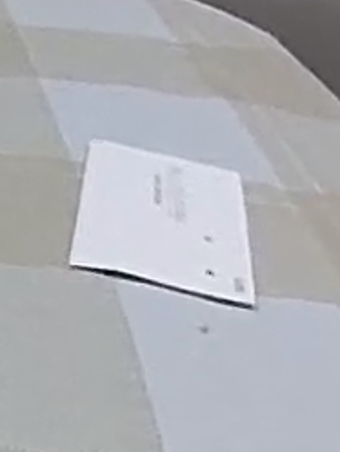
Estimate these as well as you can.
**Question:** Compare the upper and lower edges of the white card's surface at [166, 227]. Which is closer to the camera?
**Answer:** Lower.

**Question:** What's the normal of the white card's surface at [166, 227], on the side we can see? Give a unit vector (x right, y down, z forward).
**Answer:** [0.17, -0.90, -0.41]

